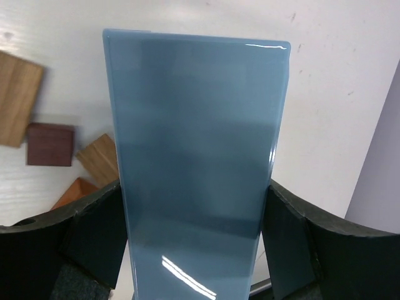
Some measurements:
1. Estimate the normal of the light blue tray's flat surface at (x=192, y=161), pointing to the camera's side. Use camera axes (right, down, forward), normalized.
(0.00, 0.42, -0.91)
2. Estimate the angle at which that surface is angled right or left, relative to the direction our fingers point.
right by 2°
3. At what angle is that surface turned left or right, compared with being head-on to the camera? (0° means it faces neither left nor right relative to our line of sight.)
left by 2°
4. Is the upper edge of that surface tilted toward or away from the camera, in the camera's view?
toward the camera
